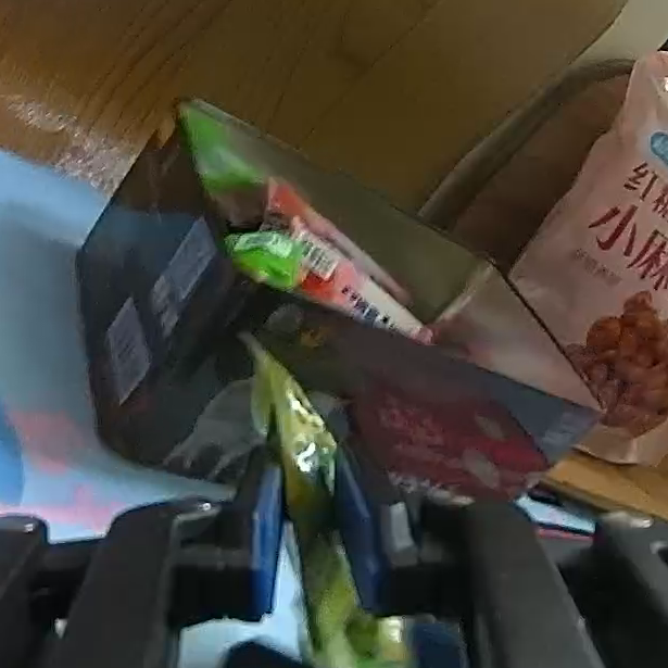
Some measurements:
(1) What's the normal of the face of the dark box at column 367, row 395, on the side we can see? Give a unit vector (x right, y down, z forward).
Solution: [0.31, 0.64, -0.70]
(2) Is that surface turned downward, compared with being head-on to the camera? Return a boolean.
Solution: true
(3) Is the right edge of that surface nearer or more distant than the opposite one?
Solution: more distant
